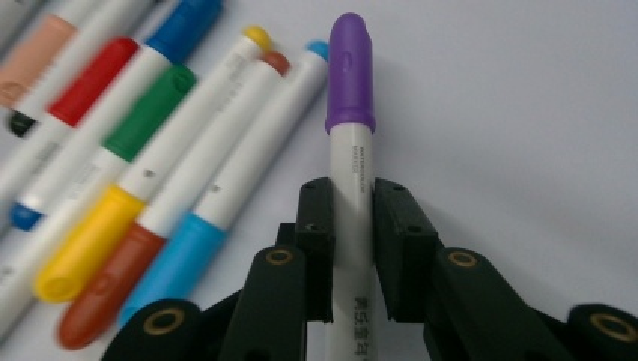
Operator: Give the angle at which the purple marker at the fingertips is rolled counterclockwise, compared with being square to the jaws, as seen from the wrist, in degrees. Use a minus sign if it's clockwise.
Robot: 0
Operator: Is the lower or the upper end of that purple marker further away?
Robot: upper
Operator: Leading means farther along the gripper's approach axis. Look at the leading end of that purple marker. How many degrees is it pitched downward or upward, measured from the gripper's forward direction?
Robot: 55 degrees up
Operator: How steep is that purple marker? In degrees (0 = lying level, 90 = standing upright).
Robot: 0 degrees
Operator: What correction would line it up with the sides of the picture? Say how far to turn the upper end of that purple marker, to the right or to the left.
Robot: turn it 1 degree right
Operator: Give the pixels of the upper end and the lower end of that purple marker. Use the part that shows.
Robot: (x=347, y=14) and (x=355, y=360)
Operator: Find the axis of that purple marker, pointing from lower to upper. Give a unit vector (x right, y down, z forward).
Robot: [0.01, -0.96, 0.29]
